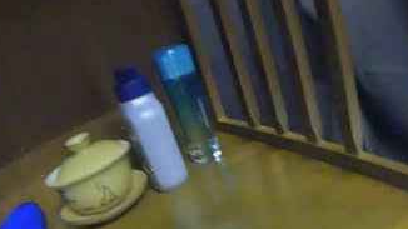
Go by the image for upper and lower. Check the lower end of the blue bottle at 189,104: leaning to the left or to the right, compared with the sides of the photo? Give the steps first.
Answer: Ends: lower 209,162; upper 170,46
Result: To the right
